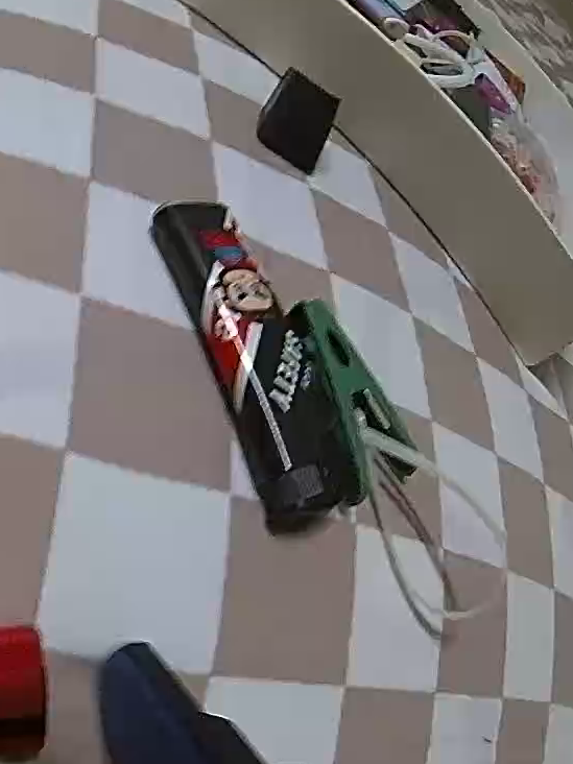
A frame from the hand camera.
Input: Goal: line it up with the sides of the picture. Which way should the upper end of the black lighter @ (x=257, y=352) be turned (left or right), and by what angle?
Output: turn it 25 degrees right
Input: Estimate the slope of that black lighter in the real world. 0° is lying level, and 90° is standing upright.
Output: 1 degree
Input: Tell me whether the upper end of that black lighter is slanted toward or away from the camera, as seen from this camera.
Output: away
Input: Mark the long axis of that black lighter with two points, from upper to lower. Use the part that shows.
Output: (x=173, y=198) and (x=323, y=514)
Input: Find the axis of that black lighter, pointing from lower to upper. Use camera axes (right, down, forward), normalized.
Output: [-0.42, -0.88, 0.20]
